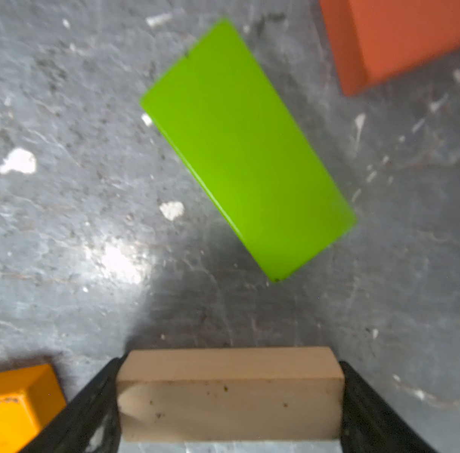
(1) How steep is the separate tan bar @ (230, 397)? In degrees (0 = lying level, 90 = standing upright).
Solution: 0°
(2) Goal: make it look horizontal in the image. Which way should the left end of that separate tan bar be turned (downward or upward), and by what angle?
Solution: Turn it upward by 1°
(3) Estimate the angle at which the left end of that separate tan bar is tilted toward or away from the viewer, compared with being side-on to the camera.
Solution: Away from the viewer by 3°
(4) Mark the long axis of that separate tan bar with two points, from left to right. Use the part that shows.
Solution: (113, 398) and (347, 395)
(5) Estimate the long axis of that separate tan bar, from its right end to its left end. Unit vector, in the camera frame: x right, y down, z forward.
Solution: (-1.00, 0.03, 0.05)
